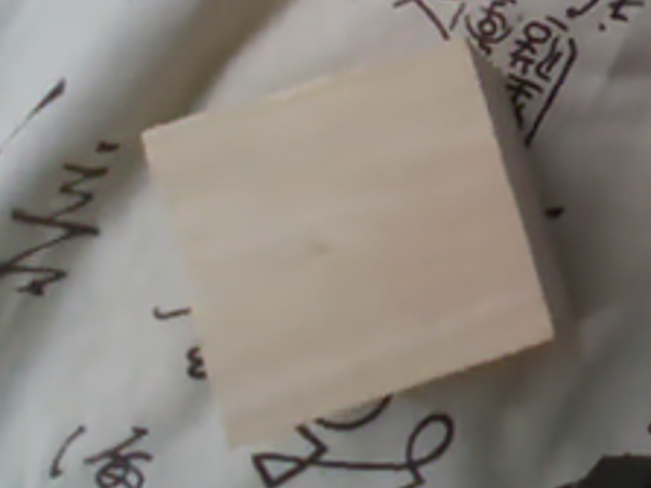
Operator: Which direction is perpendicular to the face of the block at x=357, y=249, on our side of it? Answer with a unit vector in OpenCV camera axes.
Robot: x=-0.26, y=-0.02, z=-0.96
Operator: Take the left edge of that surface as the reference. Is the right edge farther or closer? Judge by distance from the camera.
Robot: closer
